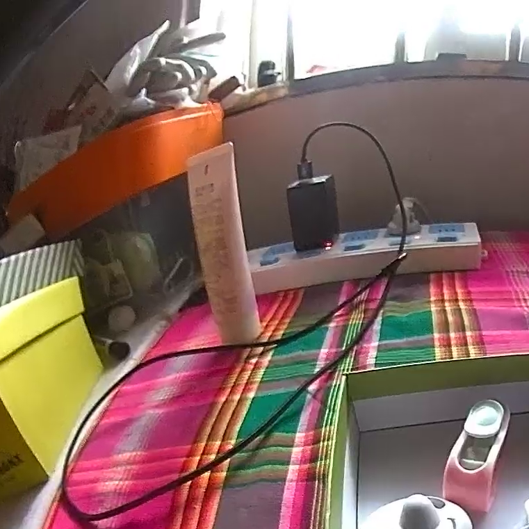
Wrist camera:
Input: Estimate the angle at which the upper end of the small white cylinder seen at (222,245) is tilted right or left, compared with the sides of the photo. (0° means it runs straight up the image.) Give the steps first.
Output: Ends: upper (215,145); lower (240,345)
Result: 7 deg left
